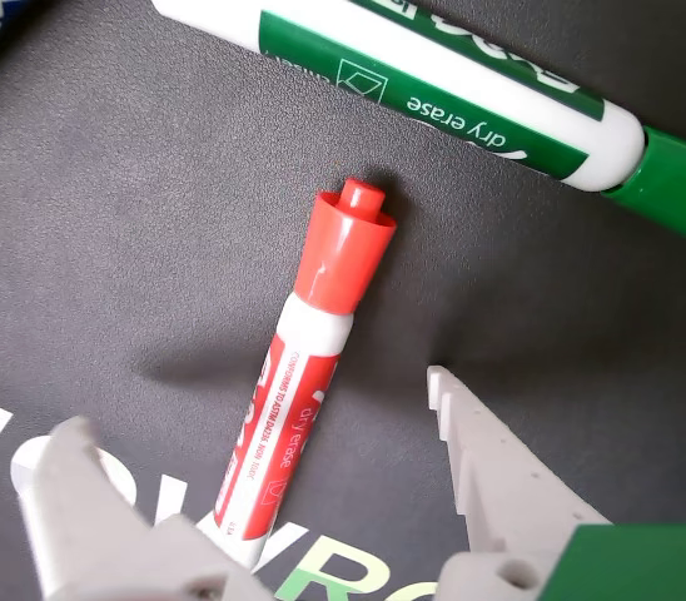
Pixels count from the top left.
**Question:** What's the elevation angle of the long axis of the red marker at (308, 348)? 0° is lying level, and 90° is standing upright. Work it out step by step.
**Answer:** Ends: upper (369, 185); lower (228, 564)
Axis, lower to upper (right, down, forward): [0.34, -0.88, -0.35]
Up: [-0.12, 0.35, -0.93]
Result: 1 deg

